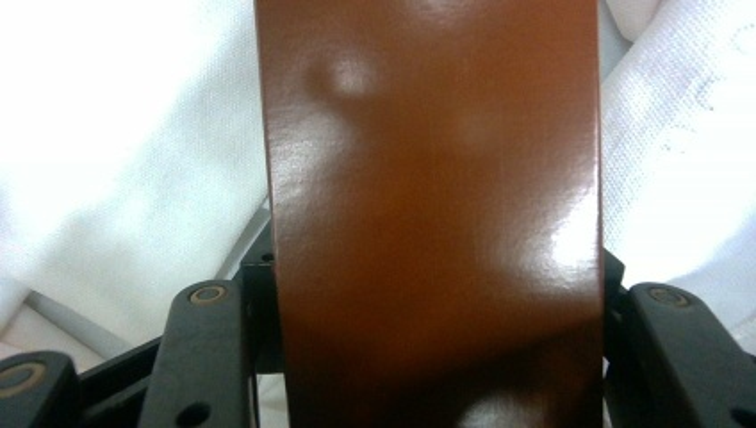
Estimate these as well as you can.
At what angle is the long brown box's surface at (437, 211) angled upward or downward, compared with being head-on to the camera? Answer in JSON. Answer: {"direction": "down", "degrees": 4}
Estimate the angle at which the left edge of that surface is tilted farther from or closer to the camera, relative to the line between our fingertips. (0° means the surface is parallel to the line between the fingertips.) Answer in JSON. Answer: {"direction": "none", "degrees": 0}
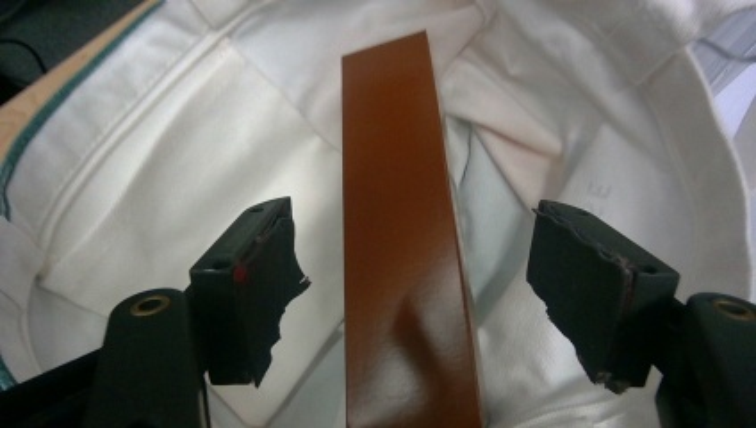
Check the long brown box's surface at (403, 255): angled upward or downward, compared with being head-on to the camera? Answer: up
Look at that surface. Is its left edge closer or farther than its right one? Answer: farther
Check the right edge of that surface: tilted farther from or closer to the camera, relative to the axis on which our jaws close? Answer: closer
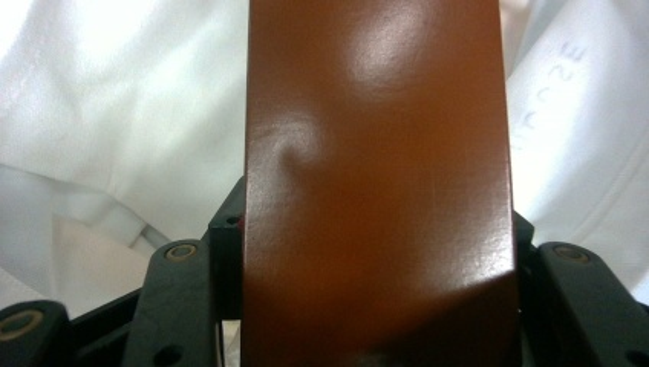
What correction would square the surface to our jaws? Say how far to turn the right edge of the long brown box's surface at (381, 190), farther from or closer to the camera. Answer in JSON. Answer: {"turn": "farther", "degrees": 1}
